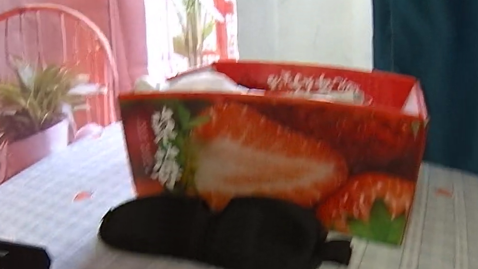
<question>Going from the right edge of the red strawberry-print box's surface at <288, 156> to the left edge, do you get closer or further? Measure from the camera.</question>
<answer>further</answer>
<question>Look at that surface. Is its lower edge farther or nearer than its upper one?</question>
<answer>farther</answer>
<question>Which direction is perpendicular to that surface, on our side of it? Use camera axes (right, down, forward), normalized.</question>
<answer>[-0.41, 0.31, -0.86]</answer>
